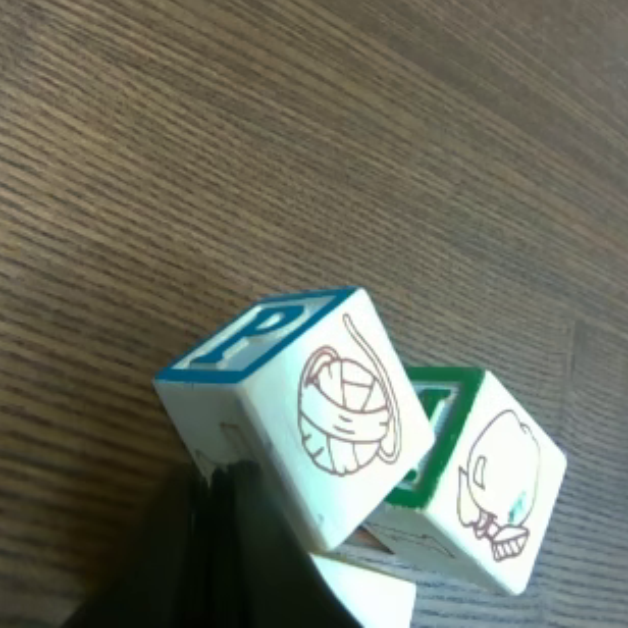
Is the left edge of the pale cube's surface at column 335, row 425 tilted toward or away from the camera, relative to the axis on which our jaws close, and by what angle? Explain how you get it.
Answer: Normal (right, down, forward): x=0.62, y=-0.05, z=-0.78
Line between the fingertips: x=0.99, y=0.00, z=0.15
Result: toward by 30°
